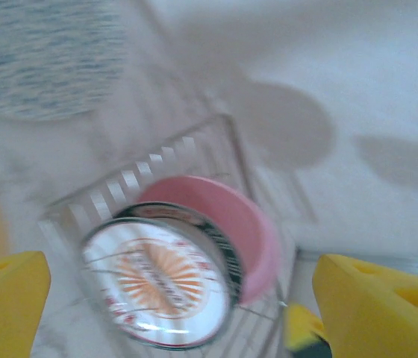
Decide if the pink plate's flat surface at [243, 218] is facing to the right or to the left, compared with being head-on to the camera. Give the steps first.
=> Normal (right, down, forward): x=-0.23, y=0.39, z=-0.89
Result: left
